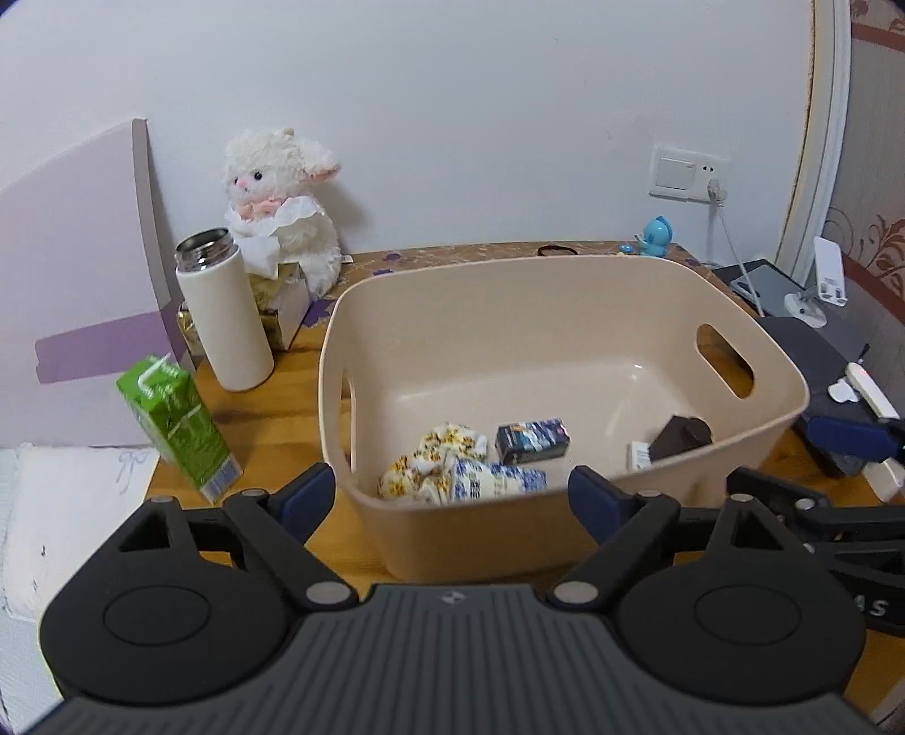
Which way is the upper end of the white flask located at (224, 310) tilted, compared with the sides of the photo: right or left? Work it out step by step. Ends: upper (203, 231); lower (249, 388)
Result: Left
